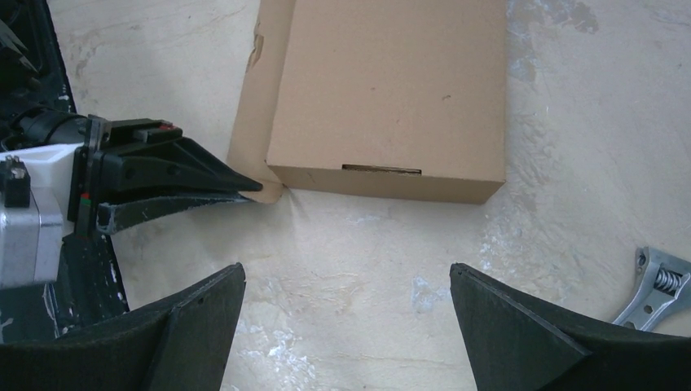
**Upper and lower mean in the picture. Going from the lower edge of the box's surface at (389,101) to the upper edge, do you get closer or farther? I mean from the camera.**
farther

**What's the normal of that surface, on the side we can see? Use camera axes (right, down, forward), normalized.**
x=-0.12, y=-0.26, z=-0.96

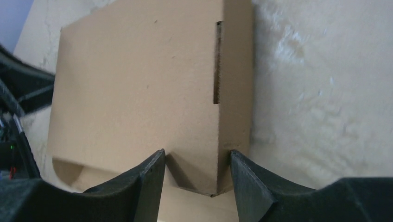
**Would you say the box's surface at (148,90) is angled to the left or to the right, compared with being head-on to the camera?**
left

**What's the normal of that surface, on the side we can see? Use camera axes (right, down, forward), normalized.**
x=-0.54, y=-0.11, z=-0.83

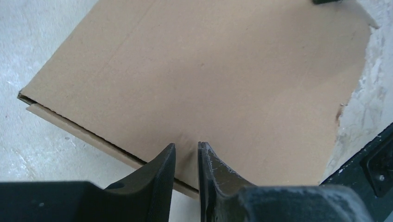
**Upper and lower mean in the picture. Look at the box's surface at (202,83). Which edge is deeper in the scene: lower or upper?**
upper

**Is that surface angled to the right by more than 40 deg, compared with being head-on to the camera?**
no

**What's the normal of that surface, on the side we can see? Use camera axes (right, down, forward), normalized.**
x=0.33, y=-0.07, z=-0.94

